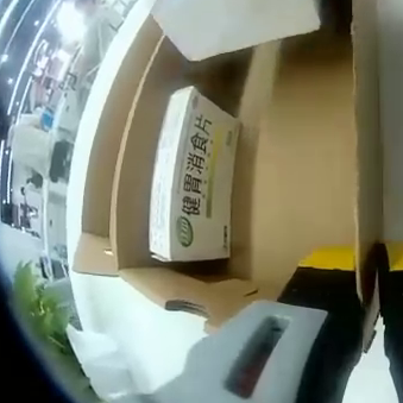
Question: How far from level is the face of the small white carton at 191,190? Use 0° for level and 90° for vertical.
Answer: 89°

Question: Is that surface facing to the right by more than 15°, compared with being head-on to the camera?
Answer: yes

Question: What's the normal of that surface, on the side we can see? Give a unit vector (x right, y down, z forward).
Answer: [0.66, 0.03, -0.75]

